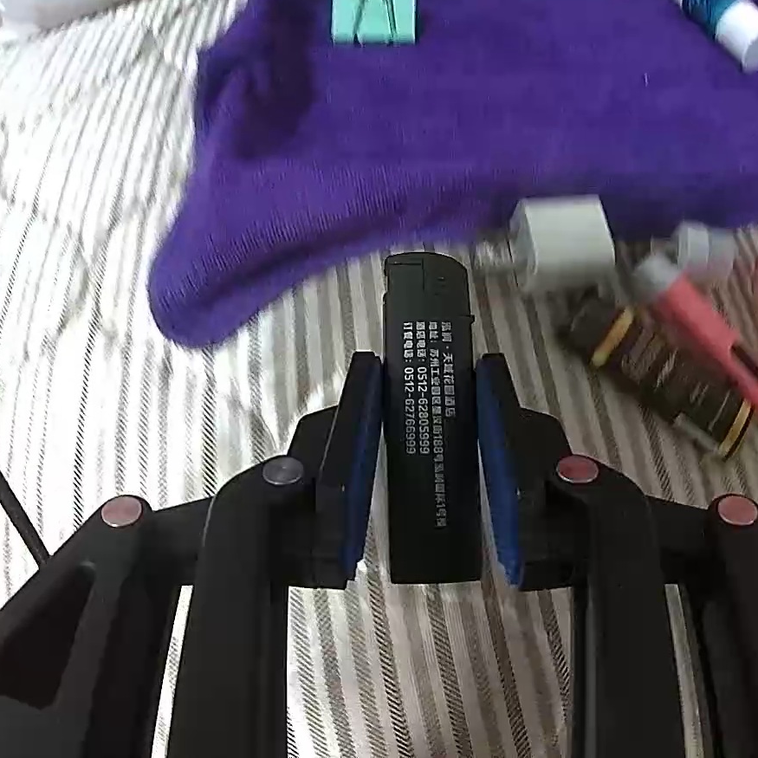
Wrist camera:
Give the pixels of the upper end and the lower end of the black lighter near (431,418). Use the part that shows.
(421,251) and (441,584)

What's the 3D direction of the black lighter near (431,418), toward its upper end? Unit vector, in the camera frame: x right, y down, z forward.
[-0.02, -0.97, 0.24]

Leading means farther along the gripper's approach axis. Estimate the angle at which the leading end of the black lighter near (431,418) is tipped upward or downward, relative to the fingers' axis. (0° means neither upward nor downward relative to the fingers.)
upward by 45 deg

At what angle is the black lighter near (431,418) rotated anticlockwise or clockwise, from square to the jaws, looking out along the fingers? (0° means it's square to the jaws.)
anticlockwise by 4 deg

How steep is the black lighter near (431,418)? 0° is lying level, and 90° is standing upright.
4 deg

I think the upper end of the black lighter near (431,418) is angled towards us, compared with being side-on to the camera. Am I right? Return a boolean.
false

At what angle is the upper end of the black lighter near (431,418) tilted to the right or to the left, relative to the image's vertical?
to the left by 3 deg

